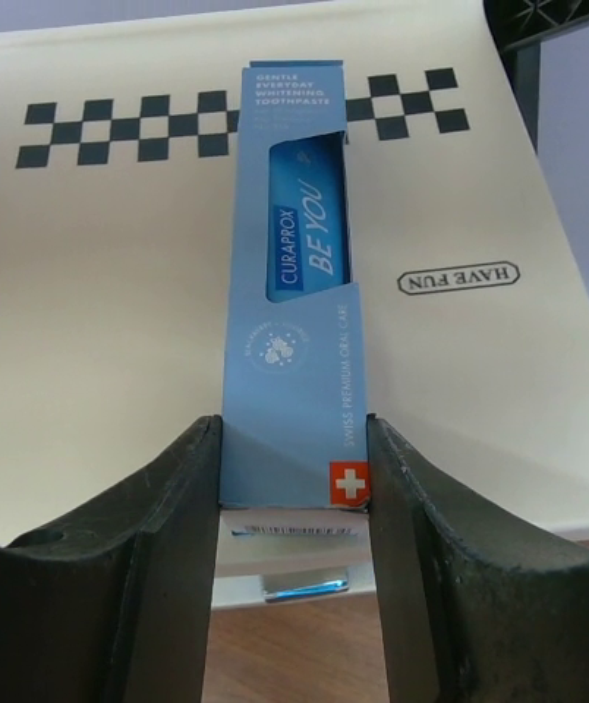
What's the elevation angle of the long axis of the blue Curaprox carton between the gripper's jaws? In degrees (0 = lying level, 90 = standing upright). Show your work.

Ends: upper x=285, y=62; lower x=300, y=534
Axis, lower to upper (right, down, forward): (-0.03, -0.87, 0.49)
Up: (-0.05, -0.45, -0.89)
Result: 2 degrees

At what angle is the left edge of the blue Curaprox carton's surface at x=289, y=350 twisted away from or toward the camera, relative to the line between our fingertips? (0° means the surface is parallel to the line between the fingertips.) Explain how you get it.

Normal (right, down, forward): (0.01, -0.47, -0.88)
Line between the fingertips: (1.00, 0.00, -0.01)
Result: toward the camera by 1 degree

